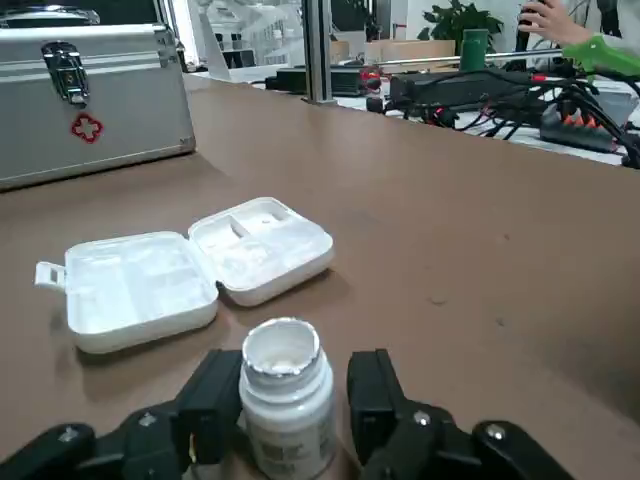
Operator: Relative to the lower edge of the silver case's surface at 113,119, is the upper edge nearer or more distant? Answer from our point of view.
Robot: Nearer
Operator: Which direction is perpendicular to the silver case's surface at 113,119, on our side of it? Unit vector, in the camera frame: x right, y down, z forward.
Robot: (0.55, 0.39, -0.74)
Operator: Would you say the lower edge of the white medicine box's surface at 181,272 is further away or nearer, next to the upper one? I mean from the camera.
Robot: Nearer
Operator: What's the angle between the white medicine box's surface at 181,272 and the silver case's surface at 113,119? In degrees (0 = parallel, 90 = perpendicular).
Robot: 89 deg
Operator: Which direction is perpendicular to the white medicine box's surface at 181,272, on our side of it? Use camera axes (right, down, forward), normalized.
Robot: (-0.05, -0.88, -0.47)
